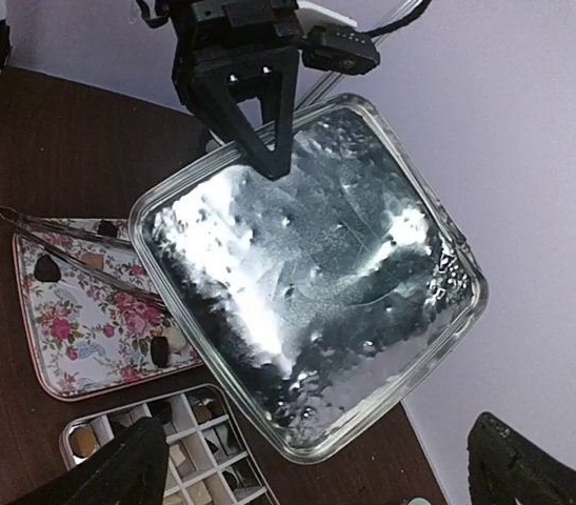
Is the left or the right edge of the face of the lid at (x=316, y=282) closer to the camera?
Left

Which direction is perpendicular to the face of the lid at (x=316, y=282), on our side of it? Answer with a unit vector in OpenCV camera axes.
[0.23, -0.19, -0.95]

